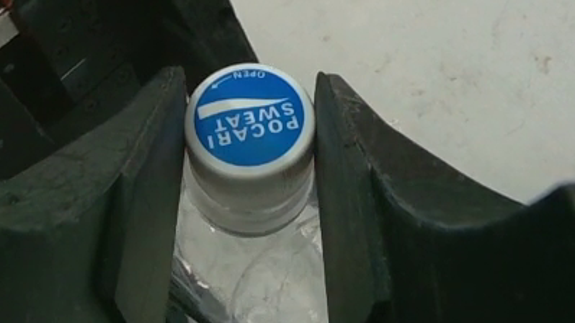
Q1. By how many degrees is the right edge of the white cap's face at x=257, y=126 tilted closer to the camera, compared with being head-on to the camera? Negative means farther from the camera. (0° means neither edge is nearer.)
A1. 3

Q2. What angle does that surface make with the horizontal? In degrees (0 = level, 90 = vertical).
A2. 15 degrees

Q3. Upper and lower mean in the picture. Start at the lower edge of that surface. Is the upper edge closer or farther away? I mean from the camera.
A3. farther away

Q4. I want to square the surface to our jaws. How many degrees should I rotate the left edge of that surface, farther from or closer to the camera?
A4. turn it 3 degrees closer to the camera

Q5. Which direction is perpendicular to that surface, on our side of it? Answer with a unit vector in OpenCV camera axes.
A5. [-0.01, -0.26, -0.97]

